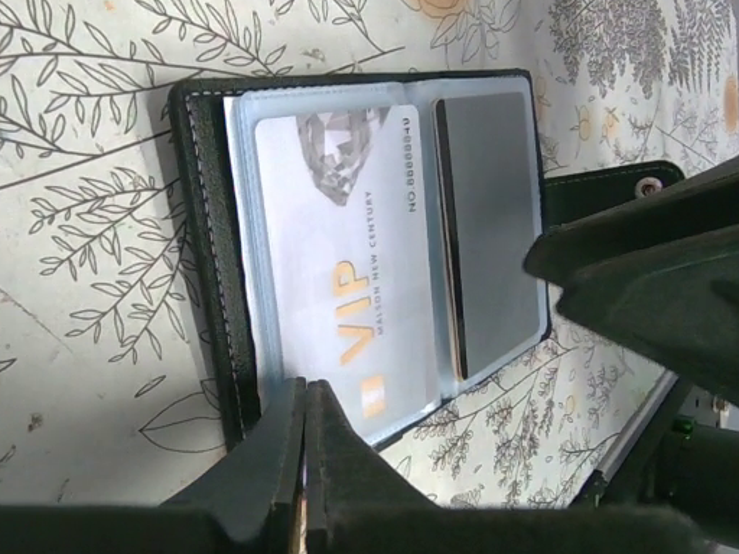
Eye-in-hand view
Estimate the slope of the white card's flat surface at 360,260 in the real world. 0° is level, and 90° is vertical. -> 3 deg
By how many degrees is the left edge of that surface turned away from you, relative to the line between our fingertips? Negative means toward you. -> -42
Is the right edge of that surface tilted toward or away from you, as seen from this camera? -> away
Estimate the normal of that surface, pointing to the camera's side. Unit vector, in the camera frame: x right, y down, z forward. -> (0.73, 0.06, -0.68)
